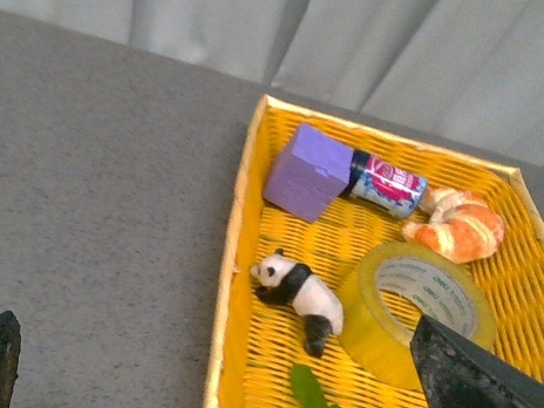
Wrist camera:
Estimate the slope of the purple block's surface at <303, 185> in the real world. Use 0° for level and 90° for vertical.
88°
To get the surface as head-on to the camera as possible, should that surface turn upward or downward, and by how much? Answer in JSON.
{"turn": "up", "degrees": 35}
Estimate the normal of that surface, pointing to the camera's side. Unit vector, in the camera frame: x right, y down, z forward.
(-0.19, 0.60, -0.78)
